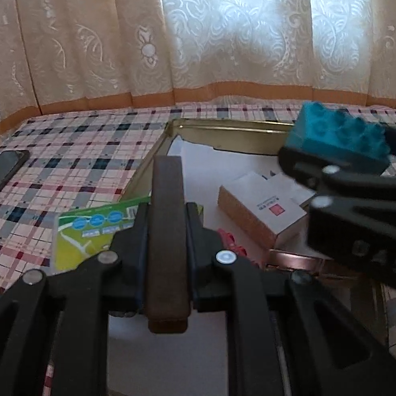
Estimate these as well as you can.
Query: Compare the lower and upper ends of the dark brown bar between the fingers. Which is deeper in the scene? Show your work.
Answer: Ends: upper <167, 156>; lower <168, 333>
Axis, lower to upper (right, down, forward): (-0.10, -0.74, 0.67)
Result: the upper end
